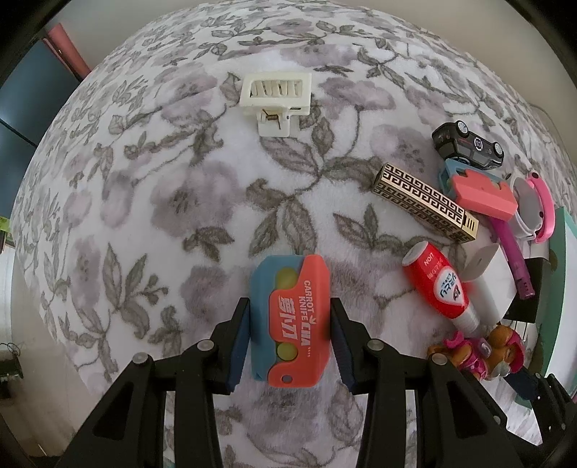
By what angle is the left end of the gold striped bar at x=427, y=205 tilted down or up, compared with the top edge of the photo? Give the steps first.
Ends: left x=377, y=175; right x=475, y=239
Result: Up by 33°.
